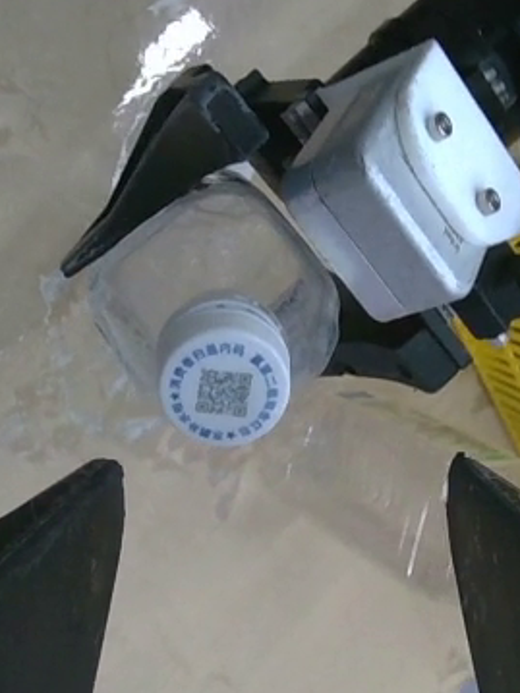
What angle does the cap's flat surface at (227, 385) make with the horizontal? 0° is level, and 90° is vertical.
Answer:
33 degrees.
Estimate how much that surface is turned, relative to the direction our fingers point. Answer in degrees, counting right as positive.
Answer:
0
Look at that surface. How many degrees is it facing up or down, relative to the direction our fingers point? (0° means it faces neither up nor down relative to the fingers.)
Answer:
26 degrees up.
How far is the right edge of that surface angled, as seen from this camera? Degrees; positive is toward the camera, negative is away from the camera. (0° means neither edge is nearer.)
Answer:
5
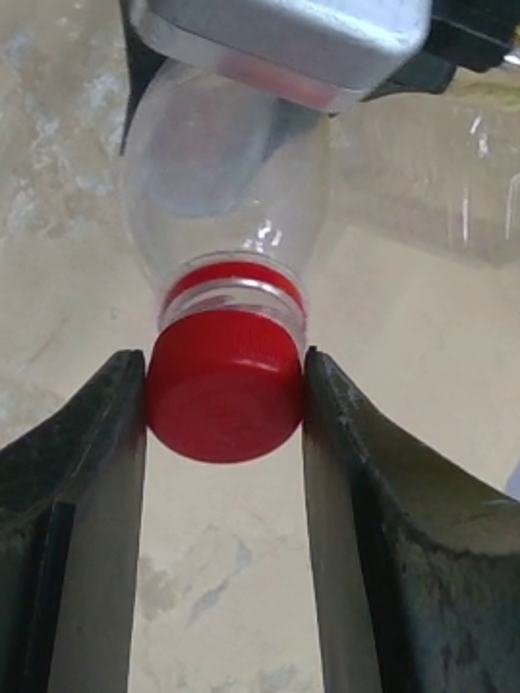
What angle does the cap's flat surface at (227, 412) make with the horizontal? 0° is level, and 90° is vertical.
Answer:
31 degrees.
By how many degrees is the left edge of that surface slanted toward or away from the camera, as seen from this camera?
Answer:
5 degrees toward the camera.
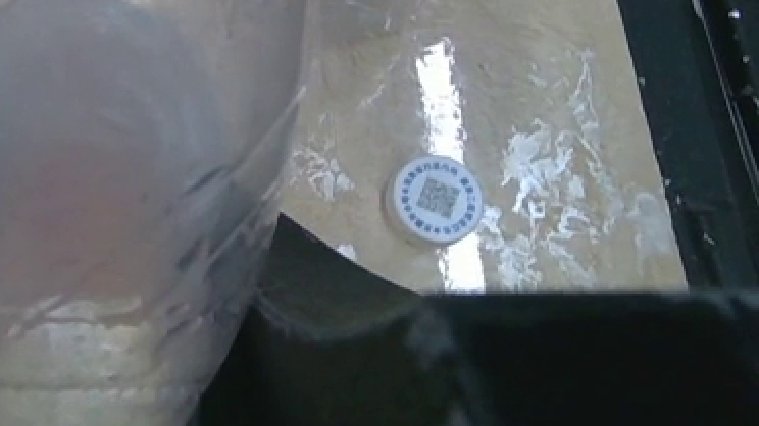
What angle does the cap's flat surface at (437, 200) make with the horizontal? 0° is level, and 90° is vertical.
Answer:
2 degrees.
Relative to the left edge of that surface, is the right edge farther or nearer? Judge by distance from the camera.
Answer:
Farther.
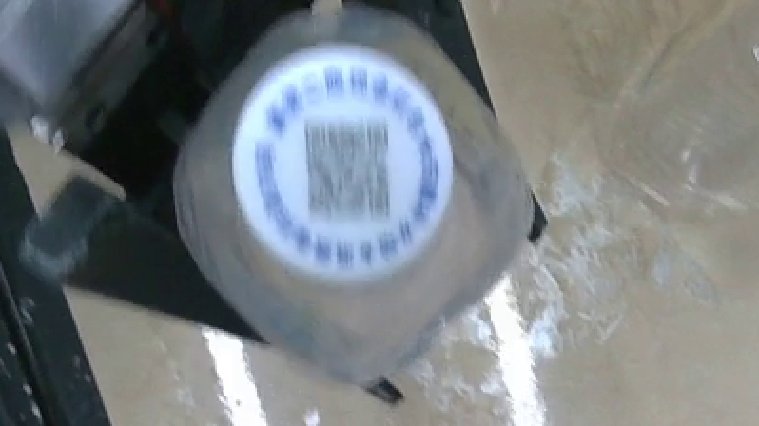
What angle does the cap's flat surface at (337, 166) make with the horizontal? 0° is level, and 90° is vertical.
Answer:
6 degrees.
